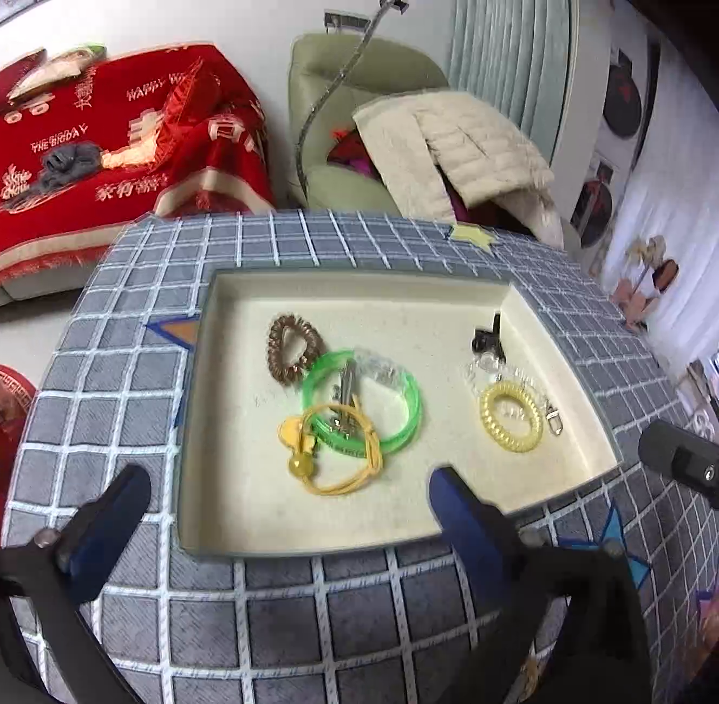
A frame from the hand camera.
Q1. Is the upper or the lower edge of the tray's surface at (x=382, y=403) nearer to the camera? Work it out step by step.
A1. Normal (right, down, forward): x=0.19, y=-0.69, z=-0.70
Result: The lower edge.

